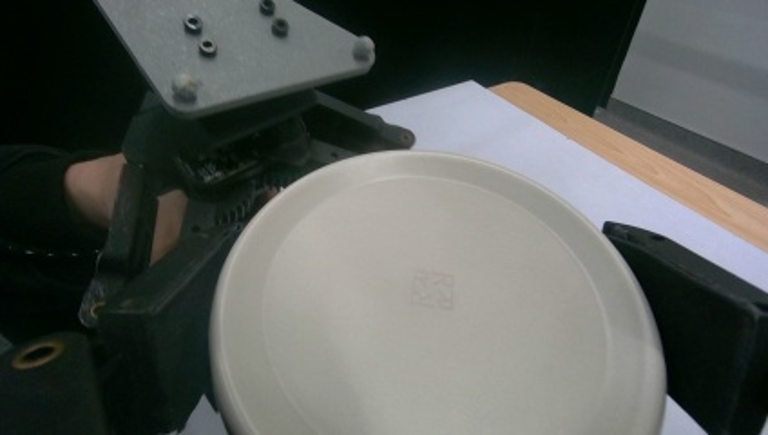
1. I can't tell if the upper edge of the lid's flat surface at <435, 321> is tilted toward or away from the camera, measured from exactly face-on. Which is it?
Away from the camera
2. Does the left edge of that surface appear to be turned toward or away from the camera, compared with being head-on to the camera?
Toward the camera
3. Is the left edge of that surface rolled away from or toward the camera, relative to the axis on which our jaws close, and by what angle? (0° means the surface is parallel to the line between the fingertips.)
4° toward the camera
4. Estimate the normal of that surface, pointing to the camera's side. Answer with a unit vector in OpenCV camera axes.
x=0.08, y=-0.61, z=-0.79
